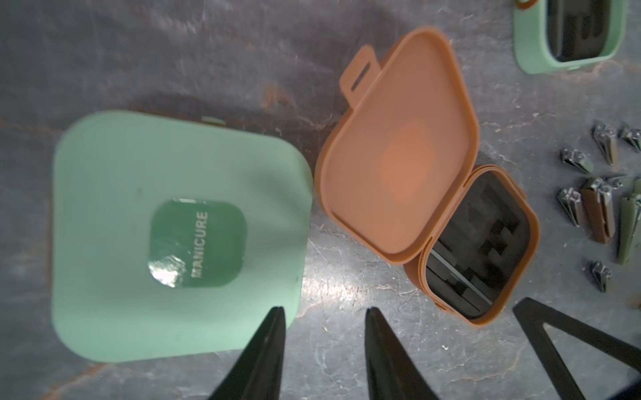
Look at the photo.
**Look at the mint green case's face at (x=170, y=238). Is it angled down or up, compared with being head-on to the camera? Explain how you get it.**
Normal (right, down, forward): (0.29, 0.17, -0.94)
Result: down

